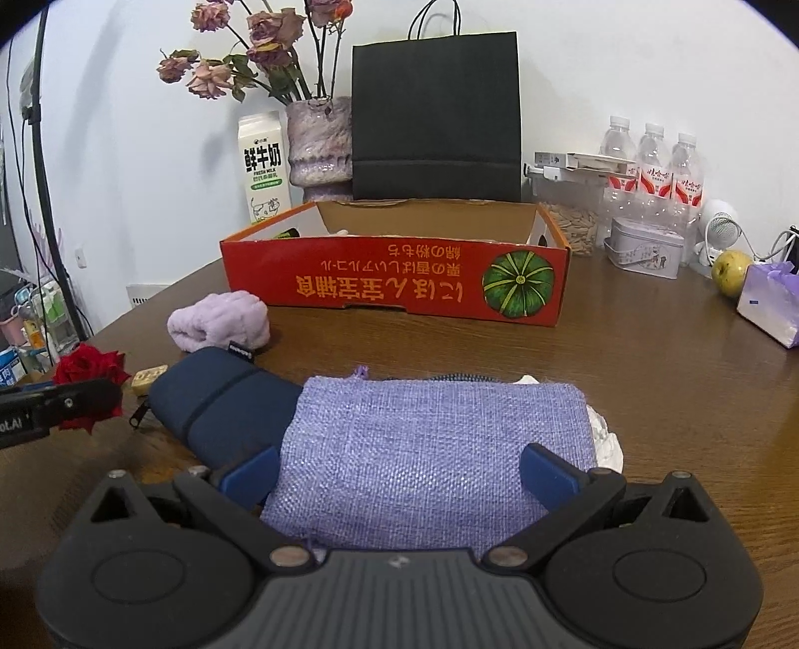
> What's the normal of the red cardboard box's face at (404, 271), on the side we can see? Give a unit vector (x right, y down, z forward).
[-0.24, 0.50, -0.83]
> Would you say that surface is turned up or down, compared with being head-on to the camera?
down
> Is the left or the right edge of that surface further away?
left
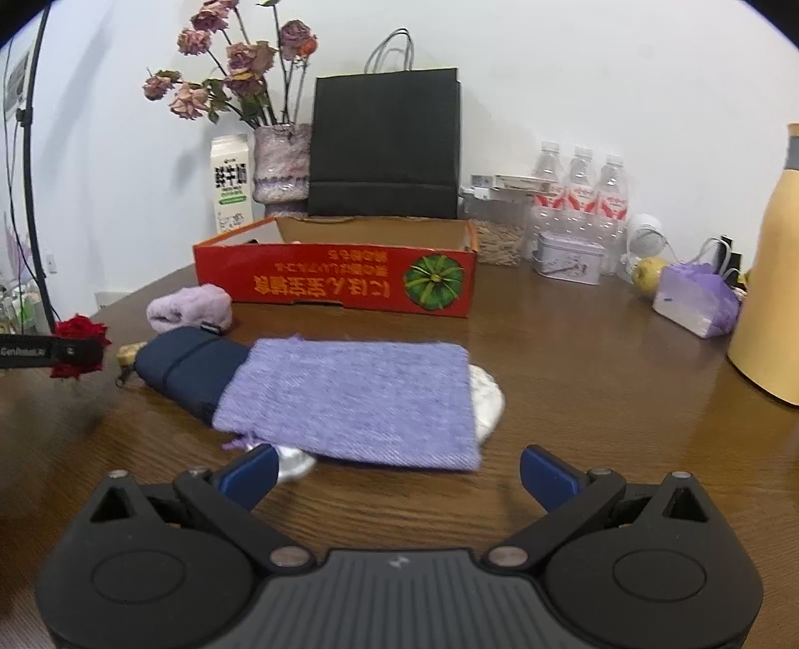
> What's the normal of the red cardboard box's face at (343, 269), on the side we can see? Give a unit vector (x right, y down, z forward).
[-0.15, 0.43, -0.89]
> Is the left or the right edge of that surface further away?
left
